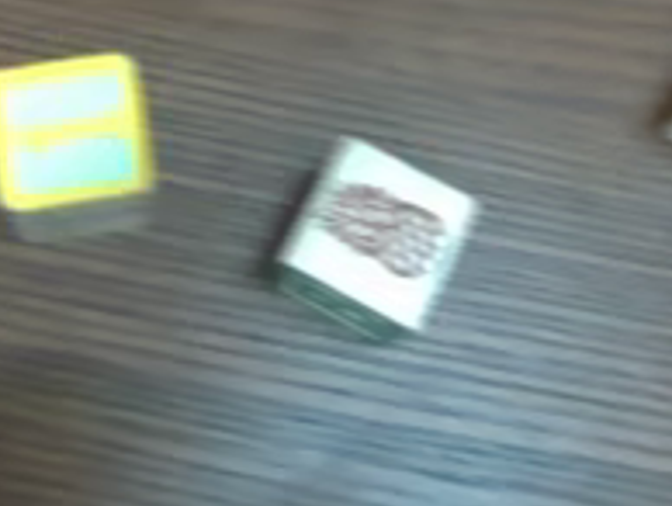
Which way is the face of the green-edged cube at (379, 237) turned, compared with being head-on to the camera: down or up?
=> Up
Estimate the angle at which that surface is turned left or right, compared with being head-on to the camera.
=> Right by 10 deg
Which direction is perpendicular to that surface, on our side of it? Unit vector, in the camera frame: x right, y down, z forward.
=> (0.13, -0.19, -0.97)
